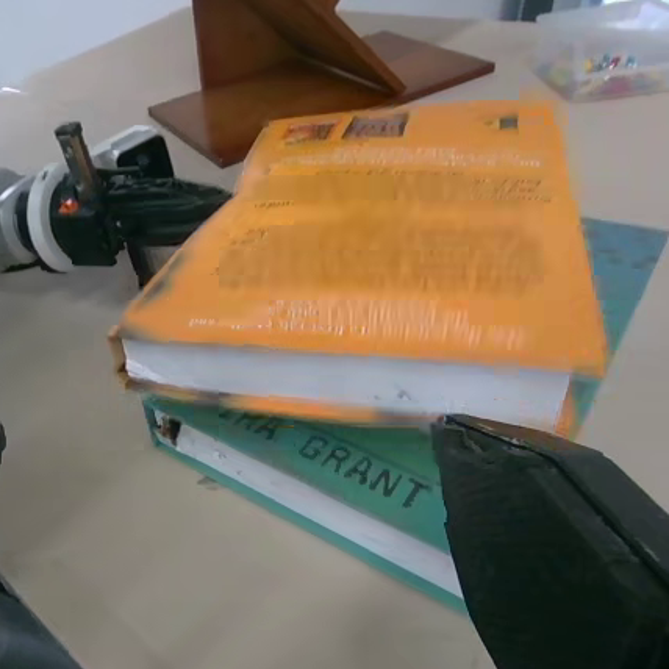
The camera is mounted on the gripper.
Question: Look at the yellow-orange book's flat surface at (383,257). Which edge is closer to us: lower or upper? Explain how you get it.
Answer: Normal (right, down, forward): [-0.06, -0.77, -0.63]
Result: Lower.

